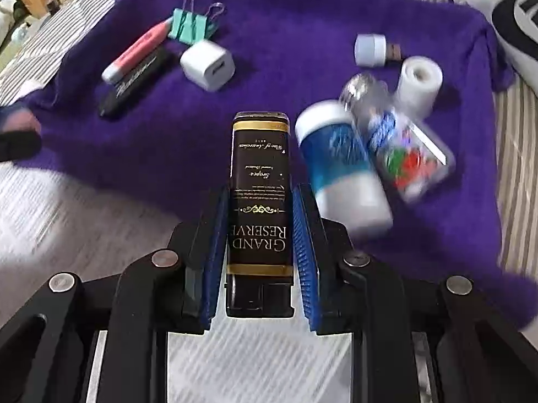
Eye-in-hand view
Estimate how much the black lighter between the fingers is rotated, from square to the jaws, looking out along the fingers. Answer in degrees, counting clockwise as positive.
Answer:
0
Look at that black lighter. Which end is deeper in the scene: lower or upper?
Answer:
Upper.
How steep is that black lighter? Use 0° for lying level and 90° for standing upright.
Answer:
11 degrees.
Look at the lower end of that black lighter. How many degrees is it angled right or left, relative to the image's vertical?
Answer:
0 degrees.
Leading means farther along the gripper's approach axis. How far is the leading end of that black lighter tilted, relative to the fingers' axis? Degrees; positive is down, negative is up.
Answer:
-48
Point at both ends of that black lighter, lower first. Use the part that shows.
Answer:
x=259, y=318 and x=260, y=112
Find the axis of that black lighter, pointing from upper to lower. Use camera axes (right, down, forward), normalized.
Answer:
(0.01, 0.98, -0.19)
